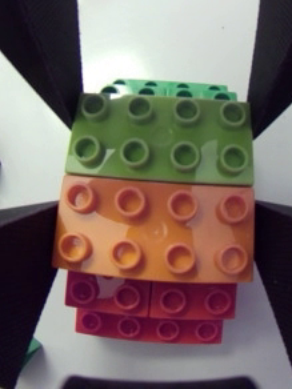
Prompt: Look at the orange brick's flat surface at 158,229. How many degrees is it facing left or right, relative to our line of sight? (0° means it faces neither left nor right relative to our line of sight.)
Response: 2° left

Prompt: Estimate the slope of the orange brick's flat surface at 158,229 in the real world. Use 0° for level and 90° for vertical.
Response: 1°

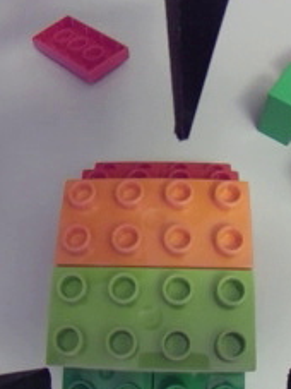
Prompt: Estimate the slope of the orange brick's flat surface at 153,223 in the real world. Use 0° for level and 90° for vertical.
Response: 1°

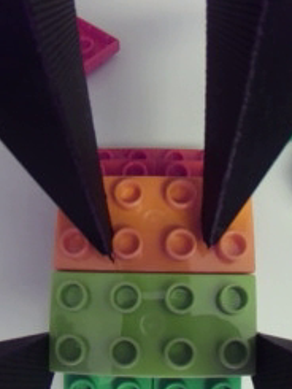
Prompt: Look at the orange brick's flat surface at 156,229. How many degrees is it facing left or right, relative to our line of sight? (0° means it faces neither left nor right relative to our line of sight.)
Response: 1° left

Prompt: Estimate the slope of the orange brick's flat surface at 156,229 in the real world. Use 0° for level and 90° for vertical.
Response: 4°

